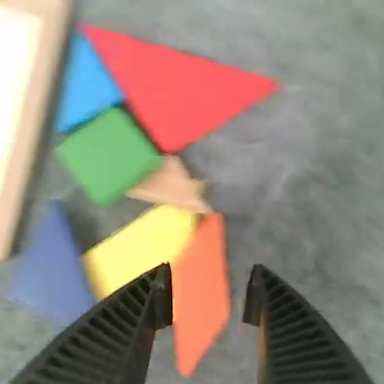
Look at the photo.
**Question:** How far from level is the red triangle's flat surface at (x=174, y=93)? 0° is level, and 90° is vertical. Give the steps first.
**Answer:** Normal (right, down, forward): [0.15, -0.04, -0.99]
Up: [0.13, -0.04, -0.99]
Result: 1 deg

